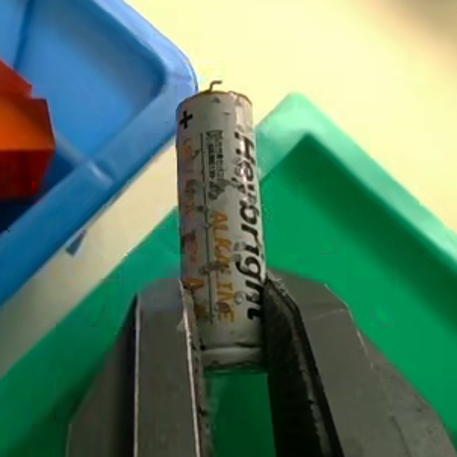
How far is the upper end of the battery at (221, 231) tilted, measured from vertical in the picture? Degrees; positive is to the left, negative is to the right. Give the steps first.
Ends: upper (213, 89); lower (228, 371)
Result: 3
